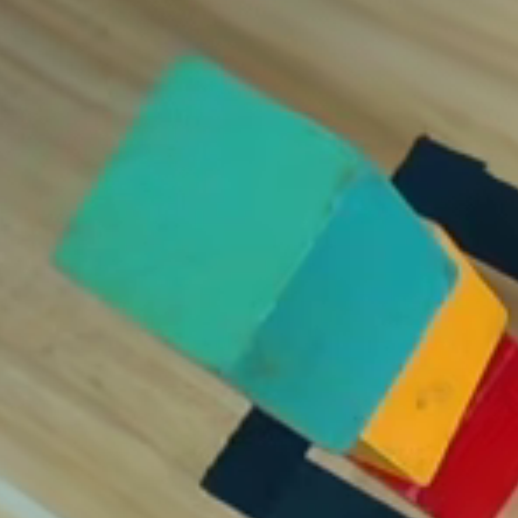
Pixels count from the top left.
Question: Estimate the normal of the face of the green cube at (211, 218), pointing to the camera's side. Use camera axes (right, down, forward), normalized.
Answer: (-0.47, -0.38, -0.80)

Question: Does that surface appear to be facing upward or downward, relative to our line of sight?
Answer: up

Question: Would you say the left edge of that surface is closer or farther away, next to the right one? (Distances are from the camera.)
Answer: farther away

